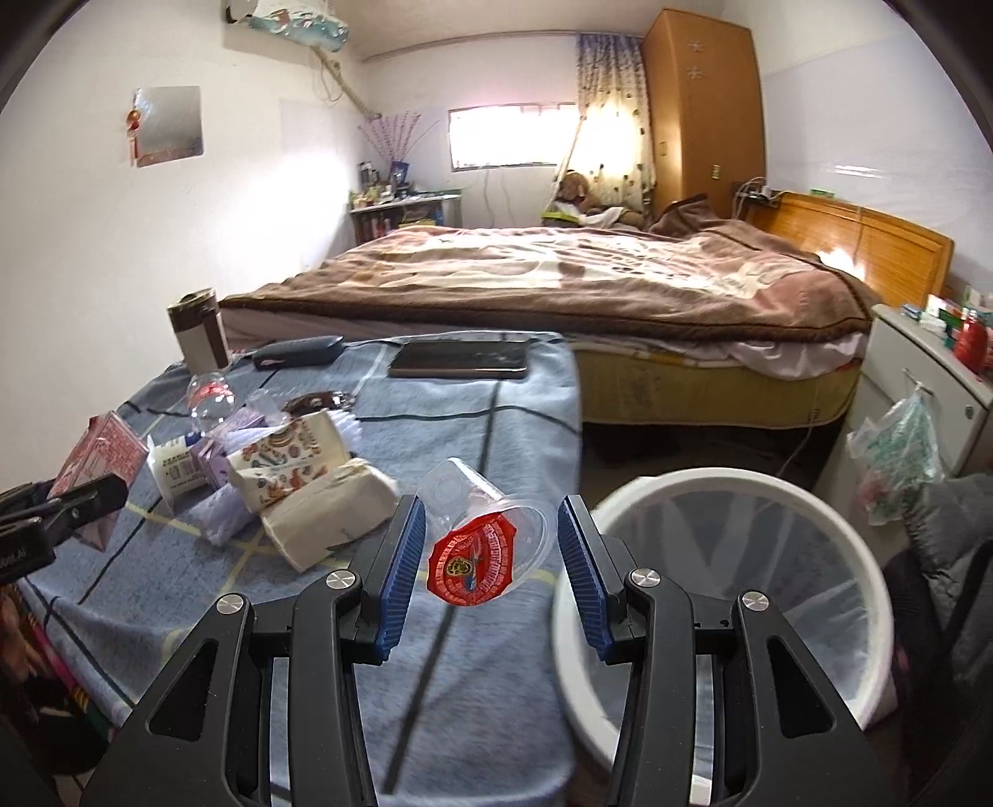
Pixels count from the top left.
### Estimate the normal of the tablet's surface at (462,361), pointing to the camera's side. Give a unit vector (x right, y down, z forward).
x=-0.05, y=-0.82, z=-0.57

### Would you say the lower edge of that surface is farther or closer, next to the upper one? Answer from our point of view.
closer

